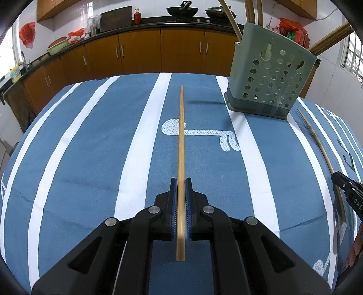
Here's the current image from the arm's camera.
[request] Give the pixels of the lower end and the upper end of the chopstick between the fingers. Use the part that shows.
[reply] (181, 261) and (181, 85)
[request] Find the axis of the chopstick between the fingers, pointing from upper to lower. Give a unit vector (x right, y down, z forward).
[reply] x=0.00, y=0.75, z=-0.67
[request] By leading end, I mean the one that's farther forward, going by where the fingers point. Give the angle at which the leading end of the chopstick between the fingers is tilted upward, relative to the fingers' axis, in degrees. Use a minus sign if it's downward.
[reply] 33
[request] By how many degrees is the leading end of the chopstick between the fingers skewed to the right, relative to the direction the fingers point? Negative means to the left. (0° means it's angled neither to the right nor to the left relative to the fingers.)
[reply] 1
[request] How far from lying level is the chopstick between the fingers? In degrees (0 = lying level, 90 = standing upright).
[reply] 3°
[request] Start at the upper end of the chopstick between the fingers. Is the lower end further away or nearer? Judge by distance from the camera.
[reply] nearer
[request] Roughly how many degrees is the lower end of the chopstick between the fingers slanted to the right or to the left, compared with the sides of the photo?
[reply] 0°
